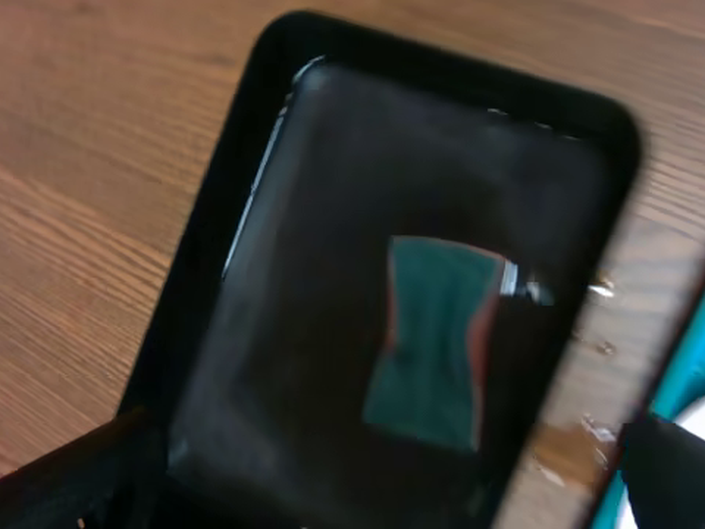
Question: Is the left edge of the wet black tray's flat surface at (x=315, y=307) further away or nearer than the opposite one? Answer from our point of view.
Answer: Further away.

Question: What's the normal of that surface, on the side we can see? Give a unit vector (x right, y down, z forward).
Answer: [-0.30, -0.05, -0.95]

